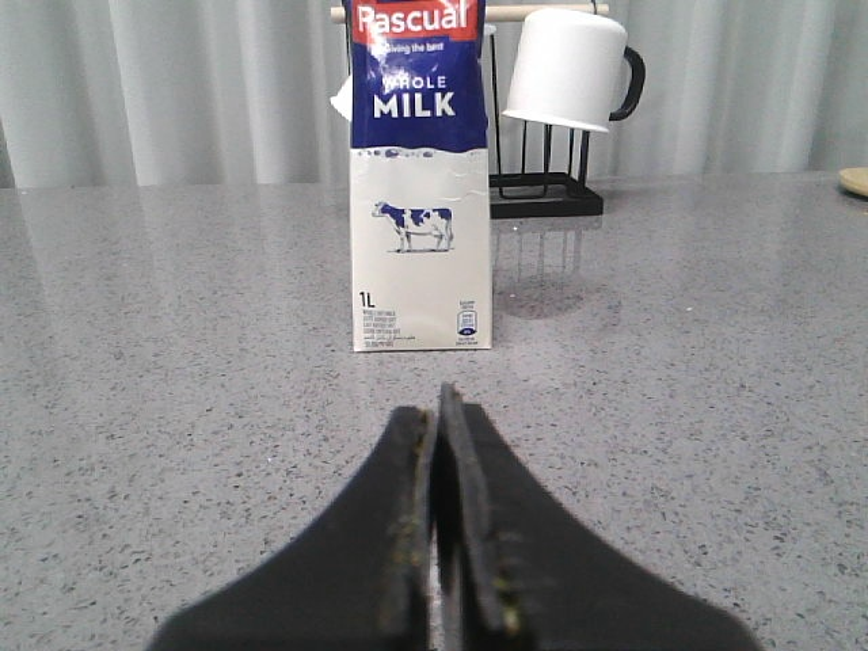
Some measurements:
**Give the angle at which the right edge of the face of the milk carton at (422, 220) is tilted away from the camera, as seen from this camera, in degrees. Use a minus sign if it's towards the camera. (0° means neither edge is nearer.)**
1

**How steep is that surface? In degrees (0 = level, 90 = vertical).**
86°.

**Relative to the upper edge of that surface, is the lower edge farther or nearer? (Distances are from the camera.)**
Farther.

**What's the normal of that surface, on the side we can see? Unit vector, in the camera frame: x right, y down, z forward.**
(0.03, 0.48, -0.87)

